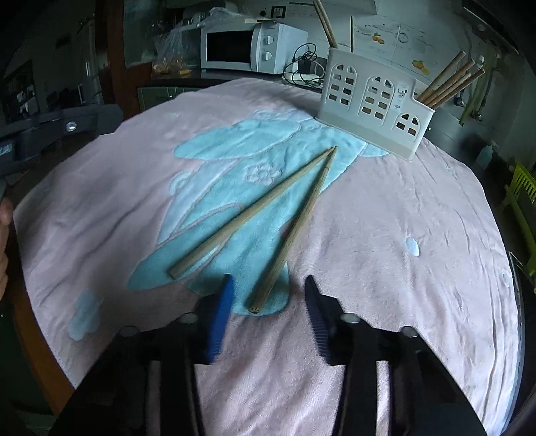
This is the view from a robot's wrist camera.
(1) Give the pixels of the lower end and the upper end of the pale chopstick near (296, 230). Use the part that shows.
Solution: (251, 312) and (337, 146)
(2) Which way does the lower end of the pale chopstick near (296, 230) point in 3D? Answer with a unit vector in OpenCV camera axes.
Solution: [-0.44, 0.65, -0.62]
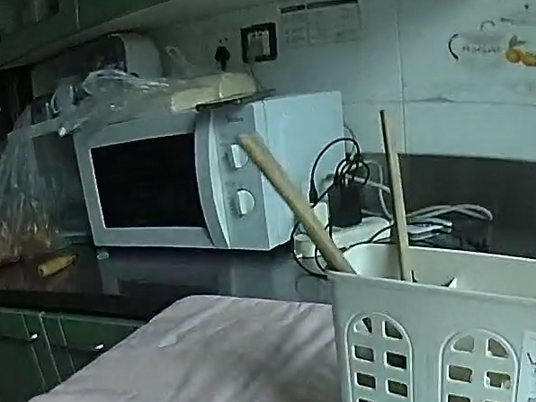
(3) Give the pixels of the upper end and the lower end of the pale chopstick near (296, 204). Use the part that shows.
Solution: (244, 133) and (348, 276)
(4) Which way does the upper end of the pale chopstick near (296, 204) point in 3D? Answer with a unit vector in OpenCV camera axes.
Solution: [-0.58, -0.80, -0.17]
